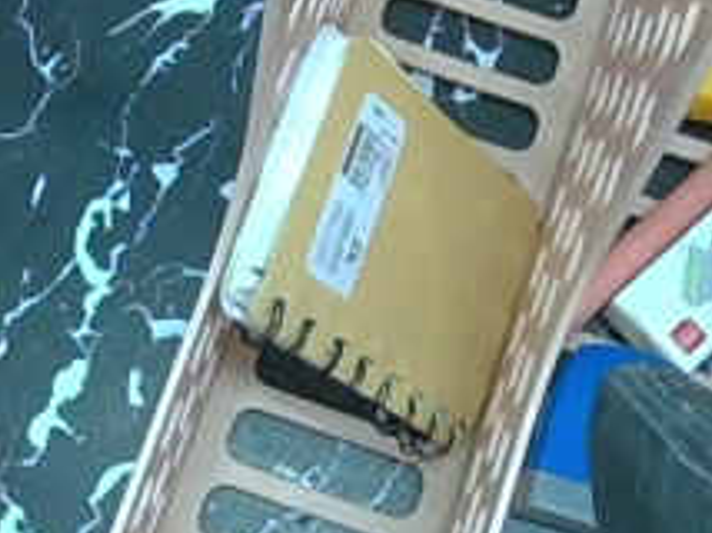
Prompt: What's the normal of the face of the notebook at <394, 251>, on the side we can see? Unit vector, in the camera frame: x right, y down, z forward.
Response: x=0.75, y=0.07, z=-0.66

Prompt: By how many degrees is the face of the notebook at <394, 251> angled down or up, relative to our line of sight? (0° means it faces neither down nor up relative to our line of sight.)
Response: down by 6°

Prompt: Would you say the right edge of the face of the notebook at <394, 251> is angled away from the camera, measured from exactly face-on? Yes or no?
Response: yes

